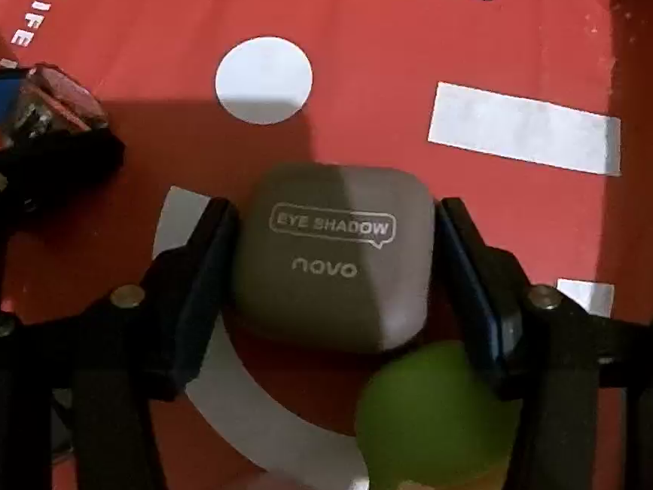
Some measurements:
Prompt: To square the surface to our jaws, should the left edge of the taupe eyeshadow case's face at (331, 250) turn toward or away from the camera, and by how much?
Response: turn it 3° toward the camera

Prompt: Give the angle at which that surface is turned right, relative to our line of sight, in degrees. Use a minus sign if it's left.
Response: -3

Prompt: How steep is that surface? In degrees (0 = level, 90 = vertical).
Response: 10°

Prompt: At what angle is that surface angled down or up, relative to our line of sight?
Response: 17° up

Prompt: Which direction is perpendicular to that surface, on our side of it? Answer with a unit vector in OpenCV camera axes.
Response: x=-0.07, y=-0.30, z=-0.95

